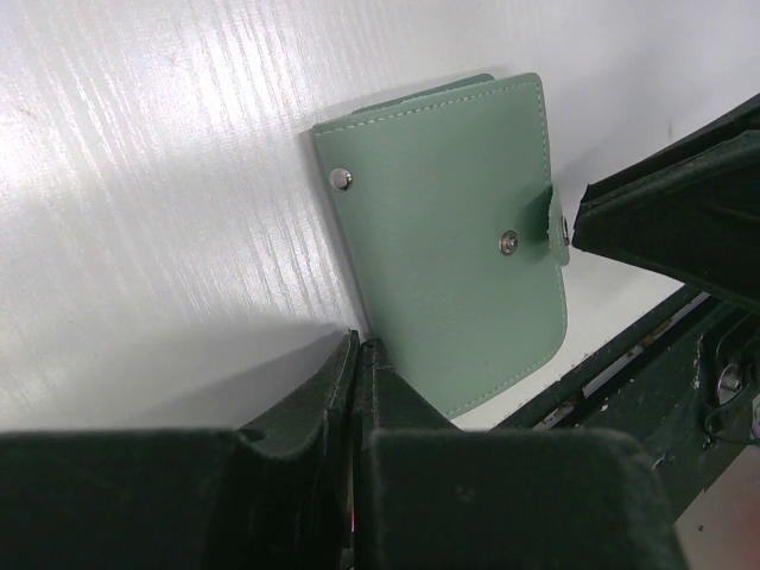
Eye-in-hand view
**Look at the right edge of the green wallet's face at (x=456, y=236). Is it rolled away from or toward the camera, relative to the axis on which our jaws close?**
away

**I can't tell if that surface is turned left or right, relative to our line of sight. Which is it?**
right

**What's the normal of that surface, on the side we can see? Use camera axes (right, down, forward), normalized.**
[0.48, 0.18, -0.86]

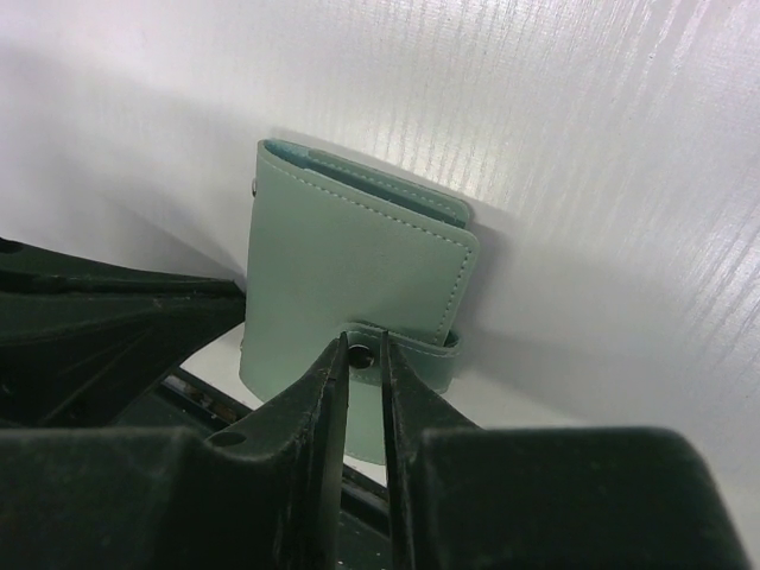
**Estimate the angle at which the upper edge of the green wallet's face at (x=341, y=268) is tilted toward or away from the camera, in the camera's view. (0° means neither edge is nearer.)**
toward by 25°

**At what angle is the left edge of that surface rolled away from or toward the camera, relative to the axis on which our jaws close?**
away by 25°

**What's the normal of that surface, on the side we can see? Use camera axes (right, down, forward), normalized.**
[-0.42, 0.40, -0.82]

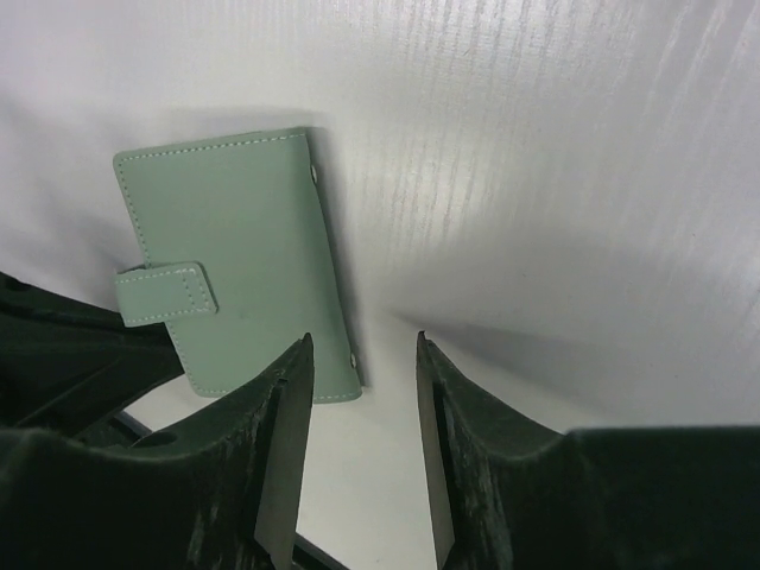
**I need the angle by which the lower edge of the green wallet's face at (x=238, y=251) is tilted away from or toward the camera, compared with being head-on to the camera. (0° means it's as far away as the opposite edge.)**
away by 20°

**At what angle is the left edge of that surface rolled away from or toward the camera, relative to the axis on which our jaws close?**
away by 11°

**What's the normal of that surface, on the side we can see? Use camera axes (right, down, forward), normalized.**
[-0.20, 0.37, -0.91]

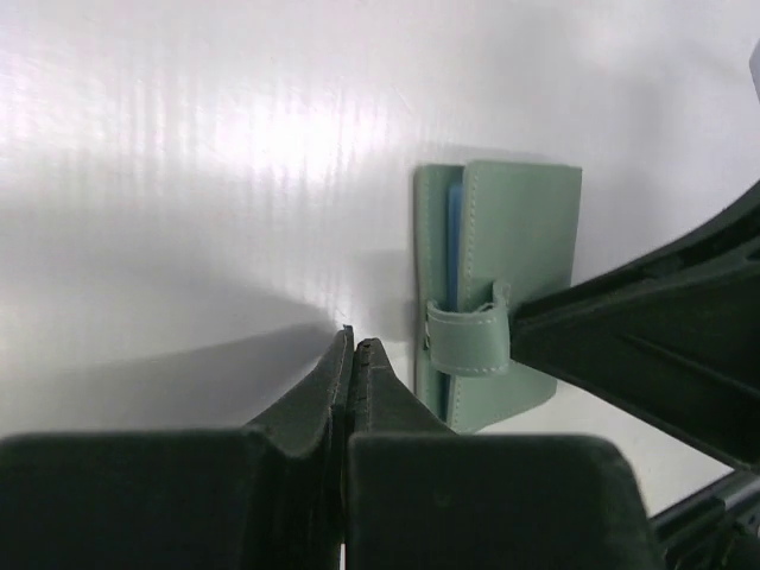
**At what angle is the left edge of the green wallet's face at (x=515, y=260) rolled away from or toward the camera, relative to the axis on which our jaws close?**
toward by 39°

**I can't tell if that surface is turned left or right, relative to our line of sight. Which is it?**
right

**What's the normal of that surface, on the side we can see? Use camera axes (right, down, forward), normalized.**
[0.63, 0.20, -0.75]

